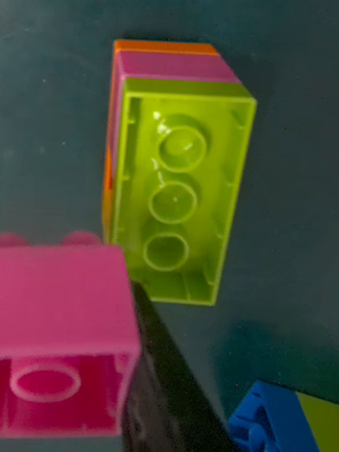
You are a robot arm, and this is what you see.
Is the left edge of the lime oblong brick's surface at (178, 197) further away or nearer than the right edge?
Nearer
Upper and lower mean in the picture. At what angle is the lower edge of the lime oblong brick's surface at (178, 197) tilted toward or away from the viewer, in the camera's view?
38 deg away
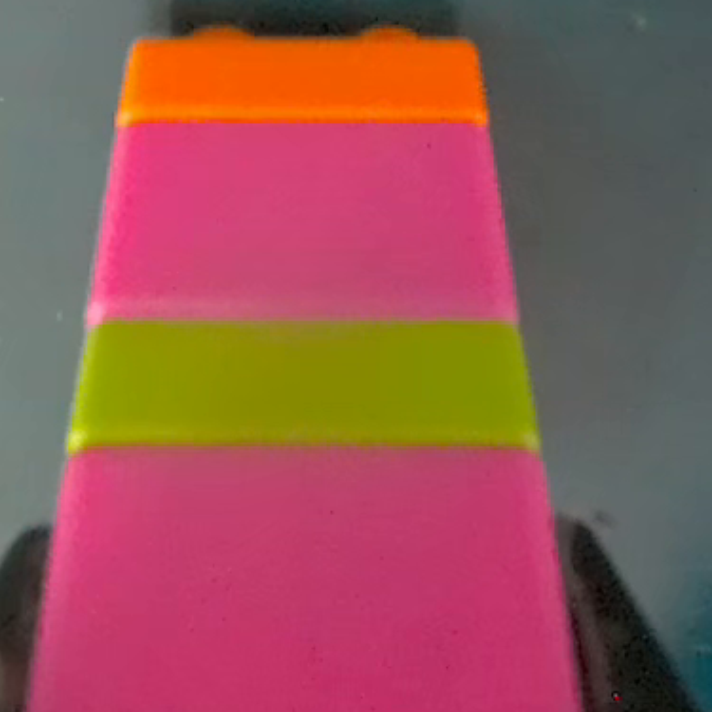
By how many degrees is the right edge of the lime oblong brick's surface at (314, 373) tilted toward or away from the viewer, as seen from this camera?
3 deg away
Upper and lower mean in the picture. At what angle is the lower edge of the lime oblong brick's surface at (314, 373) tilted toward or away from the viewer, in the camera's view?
39 deg toward
